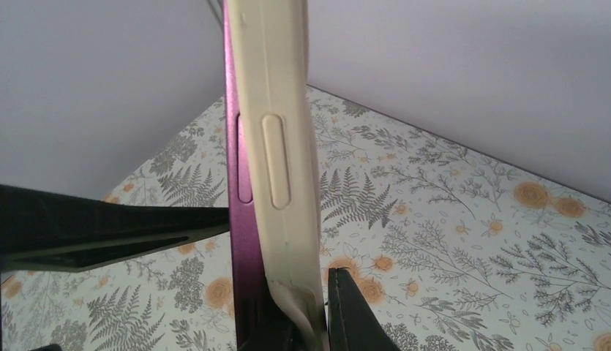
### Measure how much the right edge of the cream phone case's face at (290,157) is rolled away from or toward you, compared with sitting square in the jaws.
Away by 13 degrees.

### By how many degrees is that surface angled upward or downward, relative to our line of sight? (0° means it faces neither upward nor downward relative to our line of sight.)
Down by 14 degrees.

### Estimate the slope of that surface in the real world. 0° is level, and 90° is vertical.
59 degrees.

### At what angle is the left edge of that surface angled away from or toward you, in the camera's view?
Toward by 8 degrees.

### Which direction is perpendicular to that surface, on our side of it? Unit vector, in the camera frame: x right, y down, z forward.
(0.18, 0.29, -0.94)

